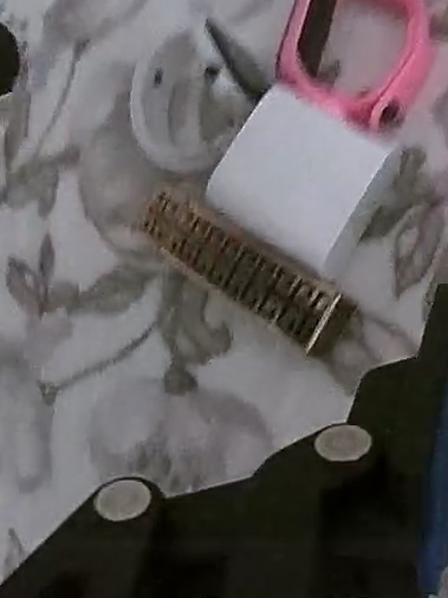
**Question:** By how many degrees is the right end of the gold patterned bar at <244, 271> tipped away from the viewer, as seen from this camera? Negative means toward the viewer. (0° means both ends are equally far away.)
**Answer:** -34

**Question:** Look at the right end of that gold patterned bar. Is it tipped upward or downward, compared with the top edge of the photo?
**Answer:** Downward.

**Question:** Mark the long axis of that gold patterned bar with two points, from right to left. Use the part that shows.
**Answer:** <345, 334> and <147, 204>

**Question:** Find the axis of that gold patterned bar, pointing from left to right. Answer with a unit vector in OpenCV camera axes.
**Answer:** (0.69, 0.47, -0.55)

